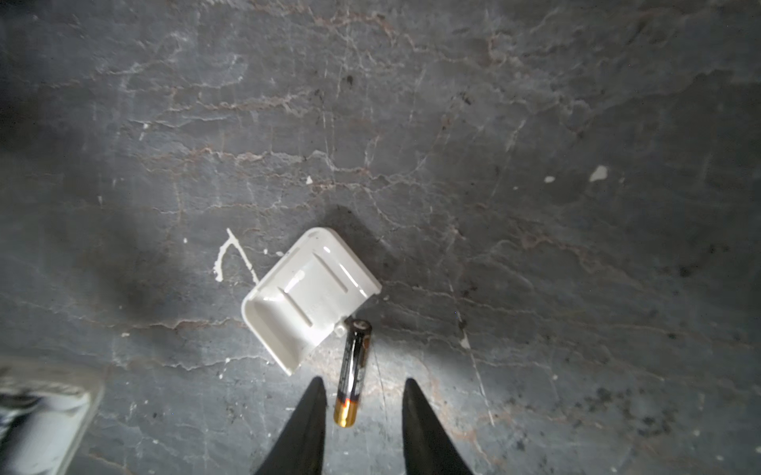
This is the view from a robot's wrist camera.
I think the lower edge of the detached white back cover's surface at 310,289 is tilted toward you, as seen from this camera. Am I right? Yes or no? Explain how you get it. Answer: Normal (right, down, forward): x=-0.04, y=0.36, z=-0.93
Result: No
